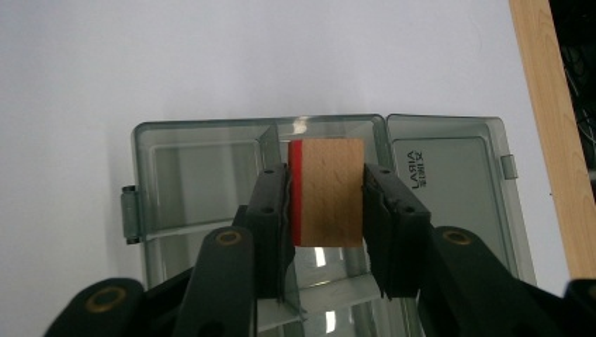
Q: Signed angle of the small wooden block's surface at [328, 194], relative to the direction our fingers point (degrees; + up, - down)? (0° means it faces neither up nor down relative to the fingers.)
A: 18
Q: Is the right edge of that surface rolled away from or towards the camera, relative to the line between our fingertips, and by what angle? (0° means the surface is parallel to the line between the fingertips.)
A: 2° away.
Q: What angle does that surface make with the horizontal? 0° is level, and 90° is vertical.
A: 19°.
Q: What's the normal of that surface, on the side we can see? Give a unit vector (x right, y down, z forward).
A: x=0.04, y=0.00, z=-1.00
